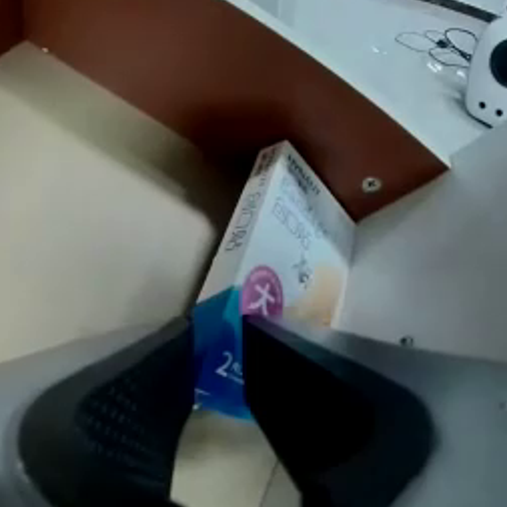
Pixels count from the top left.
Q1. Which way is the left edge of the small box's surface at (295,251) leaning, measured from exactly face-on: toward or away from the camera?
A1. toward

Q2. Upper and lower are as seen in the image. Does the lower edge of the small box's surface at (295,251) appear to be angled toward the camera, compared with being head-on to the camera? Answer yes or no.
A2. yes

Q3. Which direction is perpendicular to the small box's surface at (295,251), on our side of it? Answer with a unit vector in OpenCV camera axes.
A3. (0.73, -0.09, -0.68)

